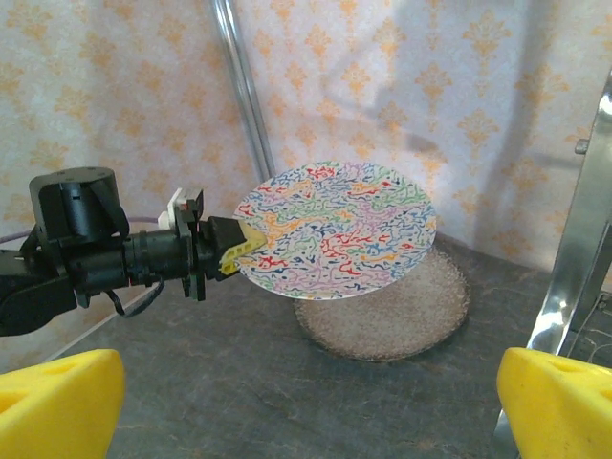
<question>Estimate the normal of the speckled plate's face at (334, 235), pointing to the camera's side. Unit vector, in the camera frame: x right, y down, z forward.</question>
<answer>(-0.17, -0.73, -0.66)</answer>
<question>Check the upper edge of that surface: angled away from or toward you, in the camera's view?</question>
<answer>away</answer>
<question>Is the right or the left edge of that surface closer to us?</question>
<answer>right</answer>
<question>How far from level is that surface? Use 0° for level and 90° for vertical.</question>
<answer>6 deg</answer>
